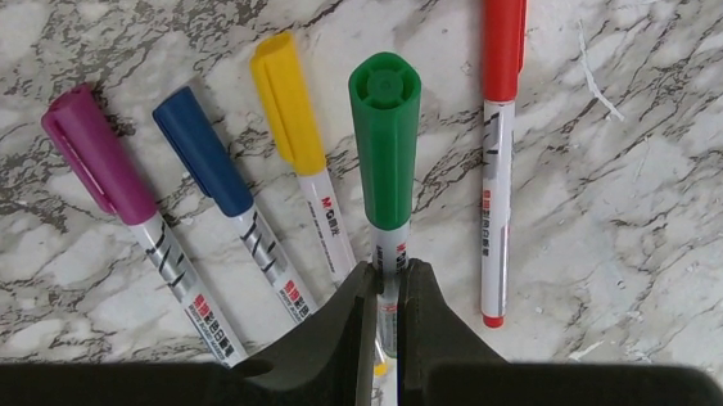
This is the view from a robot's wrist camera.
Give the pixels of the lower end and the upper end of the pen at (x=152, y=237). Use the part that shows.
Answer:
(x=240, y=361) and (x=54, y=96)
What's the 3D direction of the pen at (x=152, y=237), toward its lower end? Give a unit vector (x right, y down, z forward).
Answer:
[0.30, 0.80, 0.52]
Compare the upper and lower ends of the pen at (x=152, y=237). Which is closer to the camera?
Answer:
upper
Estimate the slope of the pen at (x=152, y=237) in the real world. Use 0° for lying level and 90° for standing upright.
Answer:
1°
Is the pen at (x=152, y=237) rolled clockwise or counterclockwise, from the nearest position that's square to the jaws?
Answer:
counterclockwise
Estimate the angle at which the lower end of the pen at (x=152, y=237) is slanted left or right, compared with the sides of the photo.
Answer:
right by 35°
